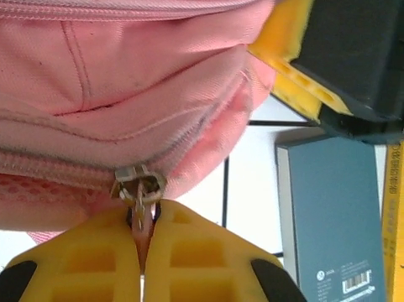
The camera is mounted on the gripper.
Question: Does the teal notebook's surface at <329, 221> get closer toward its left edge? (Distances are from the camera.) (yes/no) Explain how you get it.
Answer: Normal (right, down, forward): (0.52, 0.12, -0.85)
Result: yes

